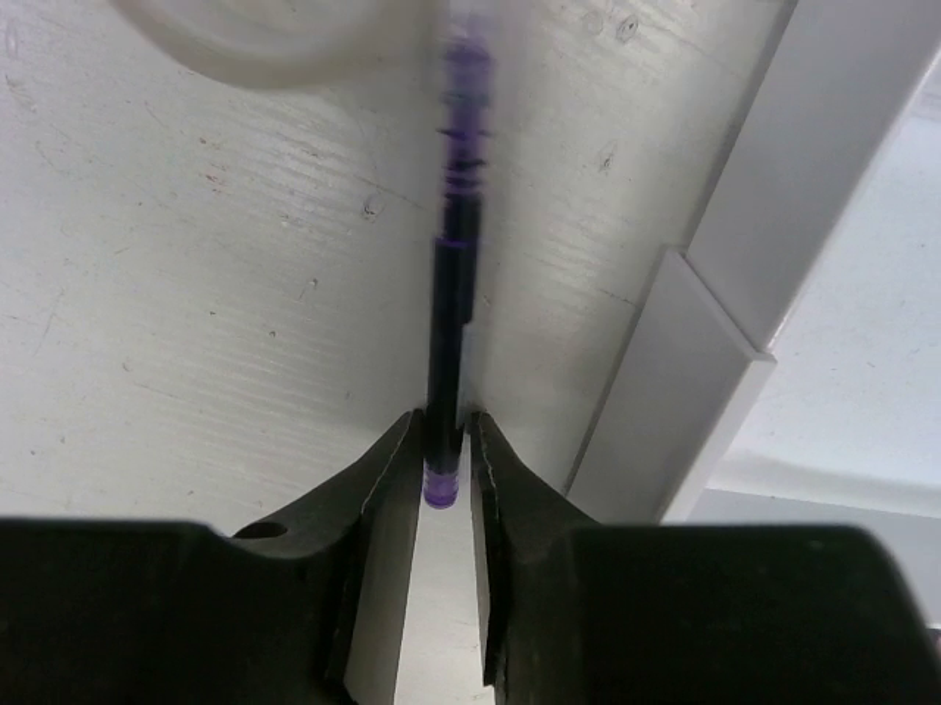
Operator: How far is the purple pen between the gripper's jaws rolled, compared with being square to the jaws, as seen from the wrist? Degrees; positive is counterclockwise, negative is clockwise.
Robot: -5
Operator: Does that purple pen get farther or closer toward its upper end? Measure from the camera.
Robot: Closer.
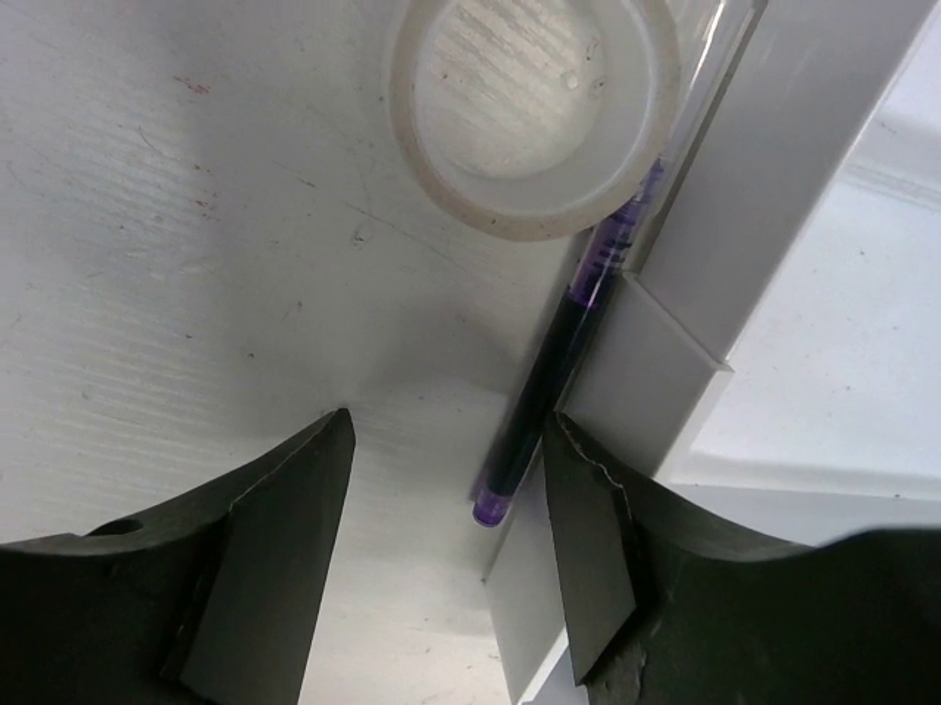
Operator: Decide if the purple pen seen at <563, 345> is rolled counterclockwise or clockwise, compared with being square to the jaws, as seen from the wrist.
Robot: Clockwise.
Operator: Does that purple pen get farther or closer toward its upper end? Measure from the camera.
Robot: Closer.
